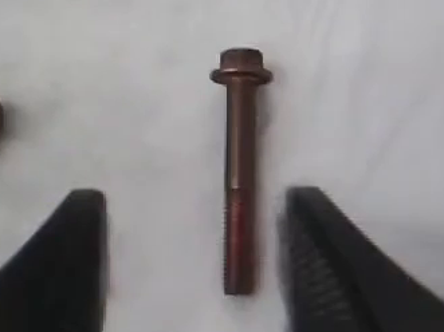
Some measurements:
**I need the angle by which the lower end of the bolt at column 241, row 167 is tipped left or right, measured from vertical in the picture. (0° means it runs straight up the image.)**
1° left

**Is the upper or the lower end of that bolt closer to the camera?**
lower

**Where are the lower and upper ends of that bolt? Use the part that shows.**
column 238, row 295 and column 243, row 48

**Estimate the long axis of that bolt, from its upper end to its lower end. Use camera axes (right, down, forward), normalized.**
(-0.03, 0.99, -0.14)

